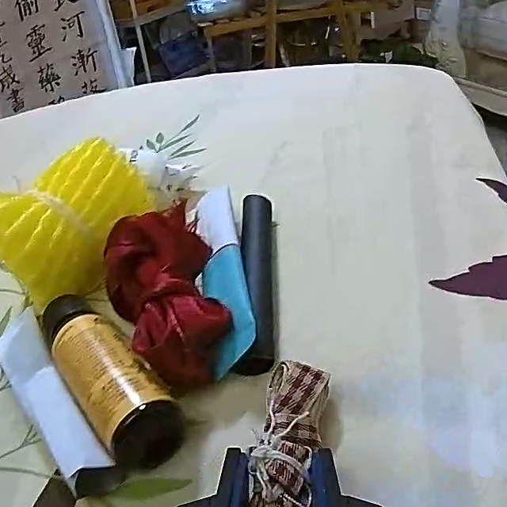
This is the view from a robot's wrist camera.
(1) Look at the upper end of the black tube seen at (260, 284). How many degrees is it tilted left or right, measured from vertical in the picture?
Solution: 4° left
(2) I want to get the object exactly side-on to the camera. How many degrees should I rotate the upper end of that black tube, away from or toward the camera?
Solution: Turn it 49° toward the camera
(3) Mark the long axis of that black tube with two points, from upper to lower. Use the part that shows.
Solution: (254, 195) and (267, 374)
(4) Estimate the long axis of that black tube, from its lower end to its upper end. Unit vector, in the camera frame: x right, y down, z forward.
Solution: [-0.04, -0.63, 0.78]
